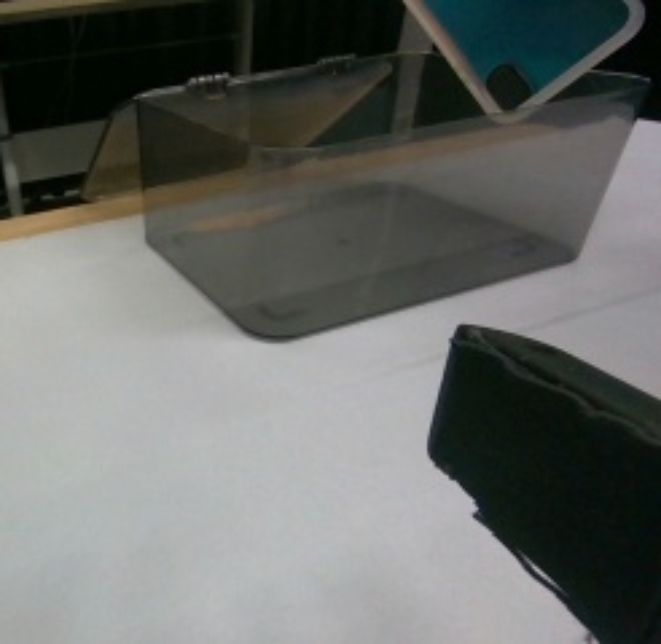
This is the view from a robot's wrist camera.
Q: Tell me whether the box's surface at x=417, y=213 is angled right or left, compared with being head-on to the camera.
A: right
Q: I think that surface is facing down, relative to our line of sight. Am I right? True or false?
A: true
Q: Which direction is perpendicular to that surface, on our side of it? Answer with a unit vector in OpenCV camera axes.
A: (0.59, 0.49, -0.65)
